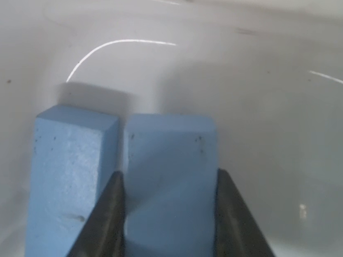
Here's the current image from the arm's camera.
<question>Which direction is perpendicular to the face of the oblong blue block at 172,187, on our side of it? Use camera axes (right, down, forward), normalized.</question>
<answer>x=-0.05, y=0.21, z=-0.98</answer>
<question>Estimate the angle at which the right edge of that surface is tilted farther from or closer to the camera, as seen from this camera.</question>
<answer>Closer by 3°</answer>
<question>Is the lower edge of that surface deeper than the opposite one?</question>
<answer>Yep</answer>
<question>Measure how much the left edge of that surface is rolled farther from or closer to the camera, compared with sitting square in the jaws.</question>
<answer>Farther by 3°</answer>
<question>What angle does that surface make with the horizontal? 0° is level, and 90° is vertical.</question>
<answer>11°</answer>
